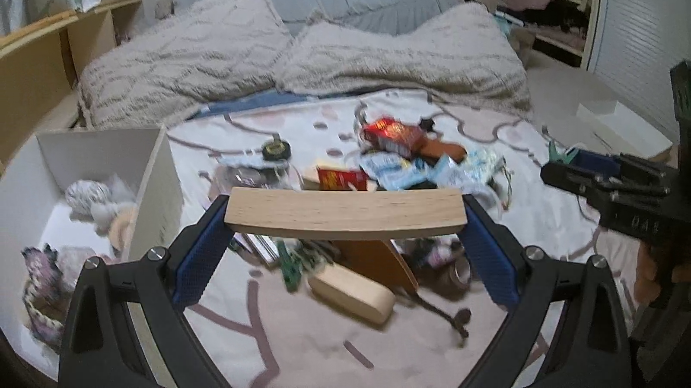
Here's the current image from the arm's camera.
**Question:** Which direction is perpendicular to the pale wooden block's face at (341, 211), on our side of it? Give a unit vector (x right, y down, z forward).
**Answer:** [-0.01, -0.48, -0.88]

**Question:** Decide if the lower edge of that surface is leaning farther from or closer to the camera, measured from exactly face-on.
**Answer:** closer

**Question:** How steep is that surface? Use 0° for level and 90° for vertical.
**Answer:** 14 degrees

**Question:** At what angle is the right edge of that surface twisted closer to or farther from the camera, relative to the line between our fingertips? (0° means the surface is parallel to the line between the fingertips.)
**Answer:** 2 degrees closer

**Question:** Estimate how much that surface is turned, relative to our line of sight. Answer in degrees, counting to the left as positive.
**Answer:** 2

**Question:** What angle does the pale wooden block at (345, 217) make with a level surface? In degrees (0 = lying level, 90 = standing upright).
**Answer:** 2 degrees

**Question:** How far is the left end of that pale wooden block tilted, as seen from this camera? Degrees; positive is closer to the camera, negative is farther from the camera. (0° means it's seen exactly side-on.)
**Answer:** -1

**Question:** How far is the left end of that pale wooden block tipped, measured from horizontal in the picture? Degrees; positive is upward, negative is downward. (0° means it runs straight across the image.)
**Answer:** 1

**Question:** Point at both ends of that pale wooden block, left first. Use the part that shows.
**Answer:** (225, 209) and (466, 211)

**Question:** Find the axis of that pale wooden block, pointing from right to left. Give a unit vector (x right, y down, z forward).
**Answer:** [-1.00, -0.01, 0.02]

